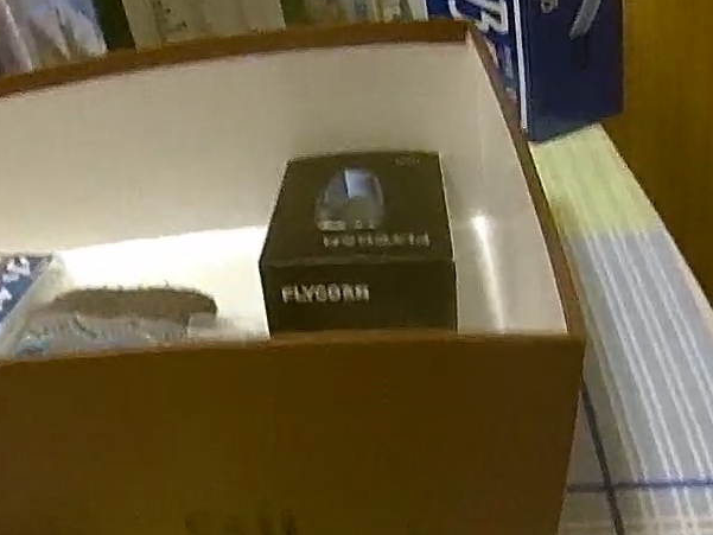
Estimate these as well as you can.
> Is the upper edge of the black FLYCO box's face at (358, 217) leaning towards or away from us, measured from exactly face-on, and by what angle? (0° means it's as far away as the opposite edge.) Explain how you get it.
Normal (right, down, forward): x=-0.08, y=-0.88, z=-0.47
Result: 65 degrees away
